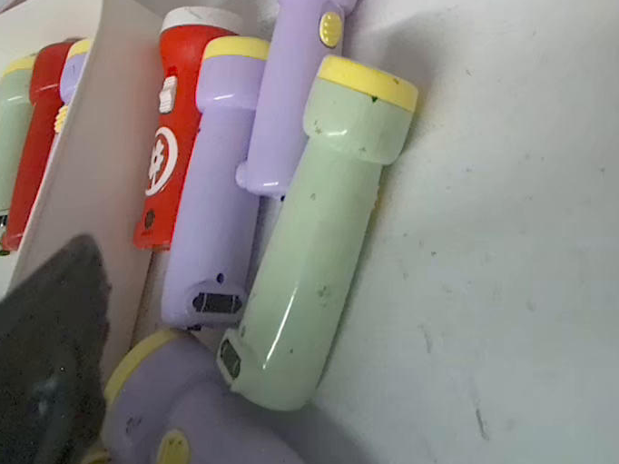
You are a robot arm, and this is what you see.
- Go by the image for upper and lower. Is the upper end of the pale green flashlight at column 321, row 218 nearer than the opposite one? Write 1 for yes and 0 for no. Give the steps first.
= Ends: upper column 372, row 67; lower column 259, row 404
Axis, lower to upper (right, down, forward): [0.34, -0.92, -0.18]
Result: 1
